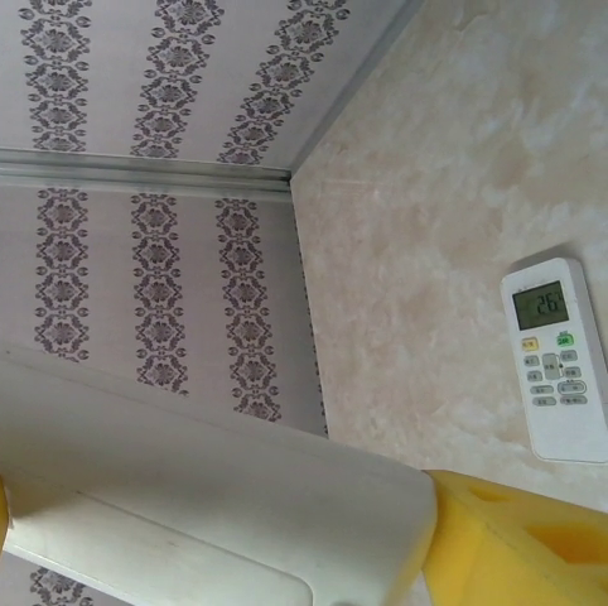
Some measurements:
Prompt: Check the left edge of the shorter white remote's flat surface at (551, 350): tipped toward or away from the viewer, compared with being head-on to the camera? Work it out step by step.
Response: Normal (right, down, forward): (-0.88, 0.00, -0.47)
Result: Away.

